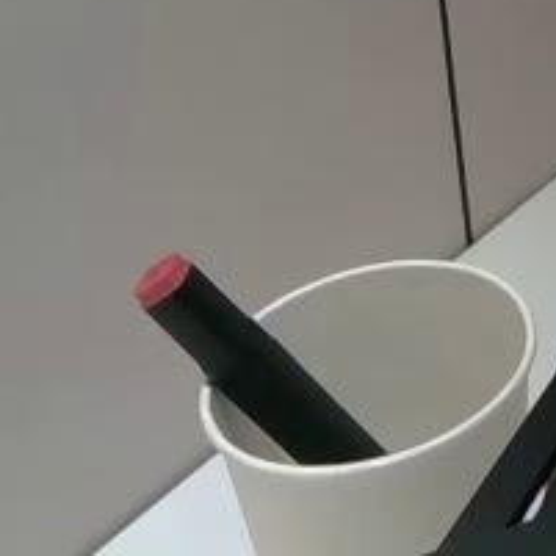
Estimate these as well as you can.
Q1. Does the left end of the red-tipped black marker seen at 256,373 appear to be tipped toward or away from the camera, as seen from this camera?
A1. Toward

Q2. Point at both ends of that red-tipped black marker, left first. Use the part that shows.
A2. 149,270 and 364,475

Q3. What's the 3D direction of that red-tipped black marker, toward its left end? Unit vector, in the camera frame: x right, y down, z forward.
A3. (-0.68, -0.68, -0.28)

